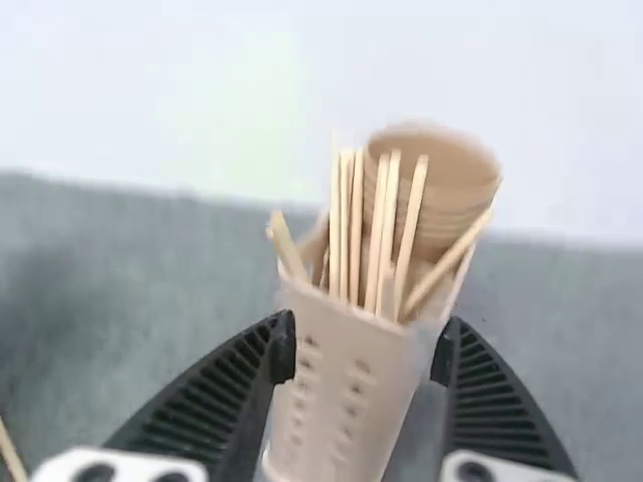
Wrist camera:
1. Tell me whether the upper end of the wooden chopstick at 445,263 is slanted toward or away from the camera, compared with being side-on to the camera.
toward
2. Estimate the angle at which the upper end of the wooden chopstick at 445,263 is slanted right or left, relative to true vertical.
21° right
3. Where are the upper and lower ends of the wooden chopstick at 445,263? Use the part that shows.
492,209 and 401,315
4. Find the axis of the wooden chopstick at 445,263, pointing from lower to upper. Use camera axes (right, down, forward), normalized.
x=0.54, y=-0.76, z=-0.37
